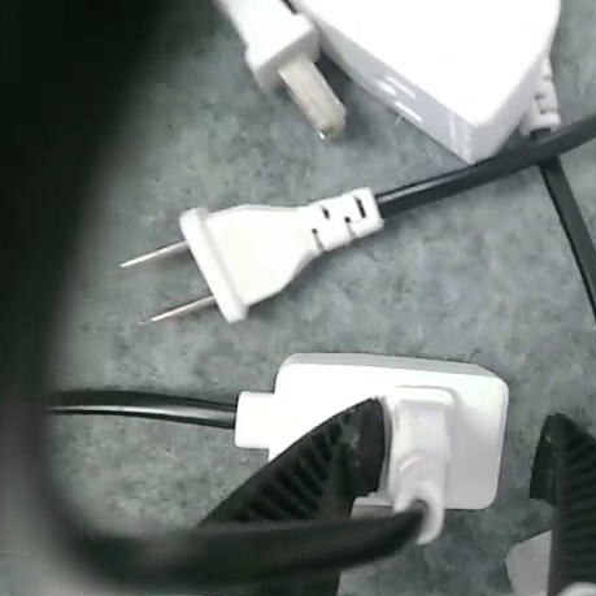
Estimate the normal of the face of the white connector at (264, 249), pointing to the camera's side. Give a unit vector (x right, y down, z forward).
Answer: x=-0.05, y=0.19, z=-0.98
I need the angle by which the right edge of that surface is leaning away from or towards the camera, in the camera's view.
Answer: 6 degrees towards.
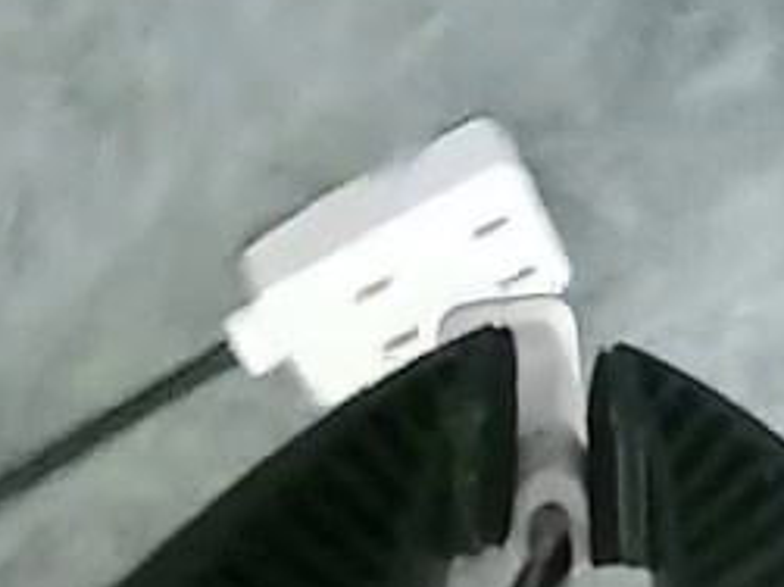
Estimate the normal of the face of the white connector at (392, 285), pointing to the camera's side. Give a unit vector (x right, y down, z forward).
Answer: x=0.17, y=0.51, z=-0.84
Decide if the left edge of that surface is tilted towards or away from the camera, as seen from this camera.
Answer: Towards.
